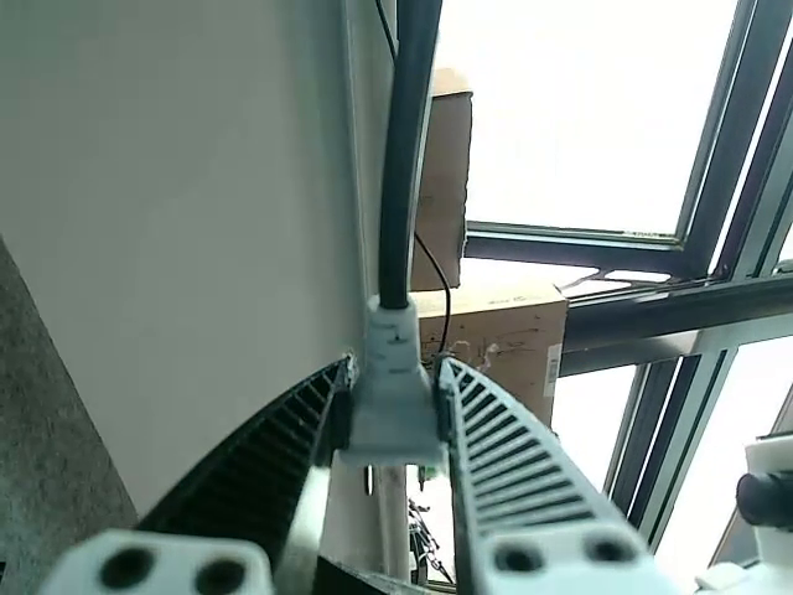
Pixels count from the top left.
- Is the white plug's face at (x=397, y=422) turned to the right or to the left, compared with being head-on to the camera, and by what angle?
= Left by 1°
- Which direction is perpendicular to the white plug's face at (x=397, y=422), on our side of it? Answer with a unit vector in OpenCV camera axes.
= (-0.02, -0.29, -0.96)
